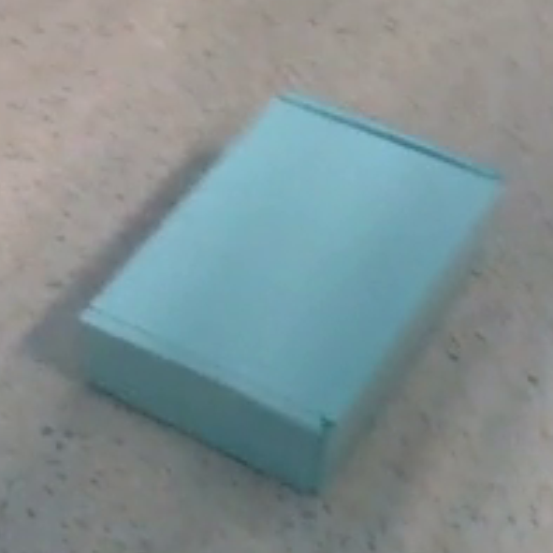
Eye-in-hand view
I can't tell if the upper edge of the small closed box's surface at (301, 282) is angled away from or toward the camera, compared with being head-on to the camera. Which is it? Away from the camera
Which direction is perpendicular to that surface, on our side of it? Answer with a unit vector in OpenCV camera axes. x=0.08, y=-0.69, z=-0.72
